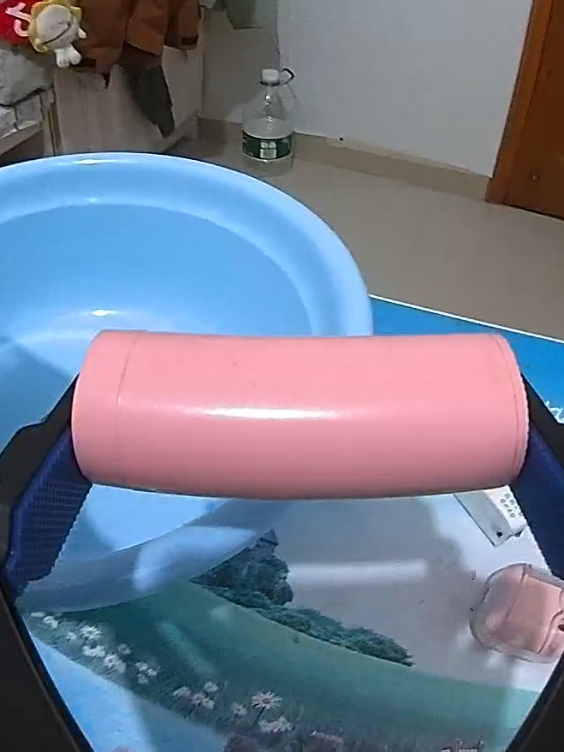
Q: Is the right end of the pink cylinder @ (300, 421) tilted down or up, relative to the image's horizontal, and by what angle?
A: 0°
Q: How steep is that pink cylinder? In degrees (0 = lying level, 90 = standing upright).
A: 4°
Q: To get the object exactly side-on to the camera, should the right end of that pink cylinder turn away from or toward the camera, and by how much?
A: Turn it 2° toward the camera
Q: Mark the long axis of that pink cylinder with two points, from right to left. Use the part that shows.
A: (528, 407) and (72, 411)
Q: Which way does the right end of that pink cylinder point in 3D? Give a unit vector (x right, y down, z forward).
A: (1.00, 0.00, 0.00)
